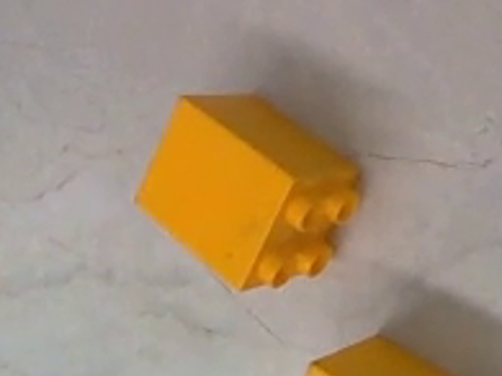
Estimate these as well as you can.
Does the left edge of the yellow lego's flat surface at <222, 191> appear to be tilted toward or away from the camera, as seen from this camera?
away

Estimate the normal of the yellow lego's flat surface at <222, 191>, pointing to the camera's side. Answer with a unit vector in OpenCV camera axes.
[-0.58, 0.07, -0.81]

